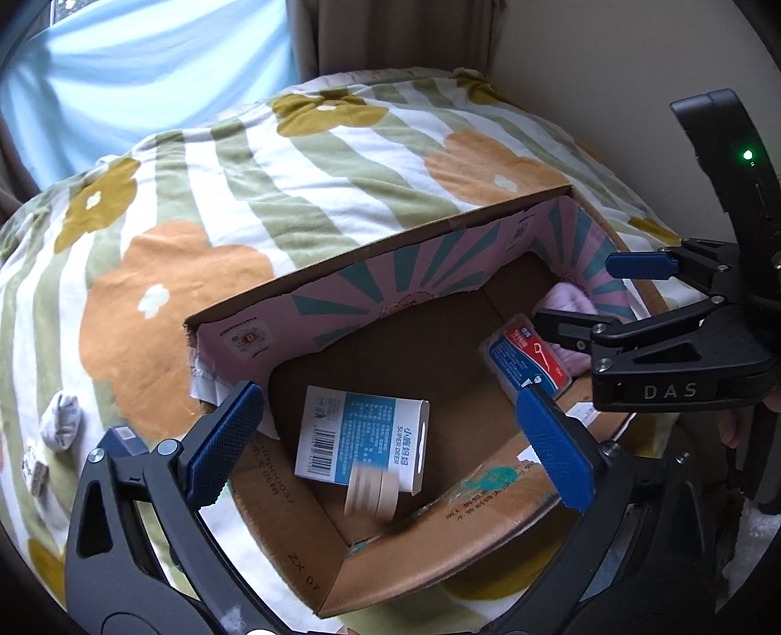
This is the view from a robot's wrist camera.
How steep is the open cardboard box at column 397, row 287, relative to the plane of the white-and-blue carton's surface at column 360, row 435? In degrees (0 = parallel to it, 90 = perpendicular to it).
4°
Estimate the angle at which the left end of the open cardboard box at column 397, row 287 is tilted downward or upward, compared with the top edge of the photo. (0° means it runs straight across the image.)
20° down
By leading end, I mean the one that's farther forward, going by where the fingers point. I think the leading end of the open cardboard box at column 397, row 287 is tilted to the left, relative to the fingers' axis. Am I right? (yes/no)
no
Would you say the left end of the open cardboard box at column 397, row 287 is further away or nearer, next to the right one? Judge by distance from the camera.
nearer
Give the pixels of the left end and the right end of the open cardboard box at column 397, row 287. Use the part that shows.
column 183, row 365 and column 612, row 212
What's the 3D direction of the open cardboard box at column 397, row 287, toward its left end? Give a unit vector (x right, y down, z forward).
(-0.90, 0.35, -0.26)
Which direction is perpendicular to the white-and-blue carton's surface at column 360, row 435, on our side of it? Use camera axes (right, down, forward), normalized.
(0.04, -0.38, -0.93)
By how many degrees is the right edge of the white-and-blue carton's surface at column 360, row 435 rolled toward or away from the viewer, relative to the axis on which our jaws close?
1° away
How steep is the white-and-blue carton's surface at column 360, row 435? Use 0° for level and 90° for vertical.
10°
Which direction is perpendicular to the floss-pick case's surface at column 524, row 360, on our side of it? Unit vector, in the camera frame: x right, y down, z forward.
(-0.01, -0.37, -0.93)
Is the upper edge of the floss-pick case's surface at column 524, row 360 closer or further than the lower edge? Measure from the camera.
further
